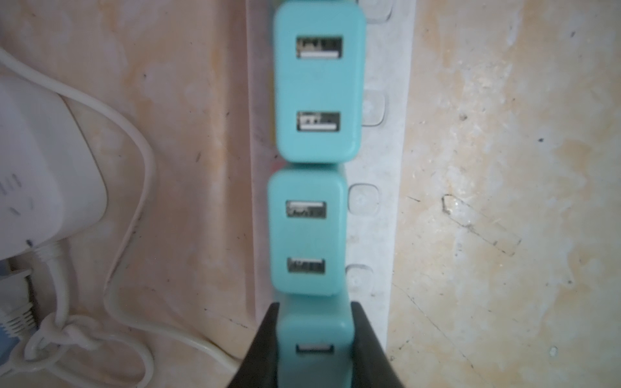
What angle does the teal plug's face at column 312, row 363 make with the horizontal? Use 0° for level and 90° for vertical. 7°
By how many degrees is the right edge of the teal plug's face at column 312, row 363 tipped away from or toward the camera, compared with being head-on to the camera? away by 2°
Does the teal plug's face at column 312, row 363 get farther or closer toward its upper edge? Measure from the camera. closer
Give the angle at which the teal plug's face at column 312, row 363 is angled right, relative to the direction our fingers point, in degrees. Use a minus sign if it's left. 1
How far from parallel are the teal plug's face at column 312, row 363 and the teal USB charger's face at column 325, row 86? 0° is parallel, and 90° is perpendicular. 3°
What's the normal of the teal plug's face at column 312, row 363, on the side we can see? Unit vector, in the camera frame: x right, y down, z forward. [0.01, 0.17, -0.98]
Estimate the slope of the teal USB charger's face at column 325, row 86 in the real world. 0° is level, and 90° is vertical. 4°
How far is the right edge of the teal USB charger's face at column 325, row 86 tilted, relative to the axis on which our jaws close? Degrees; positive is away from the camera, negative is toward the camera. -2
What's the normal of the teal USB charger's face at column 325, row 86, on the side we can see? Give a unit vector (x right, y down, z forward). [-0.04, 0.19, -0.98]
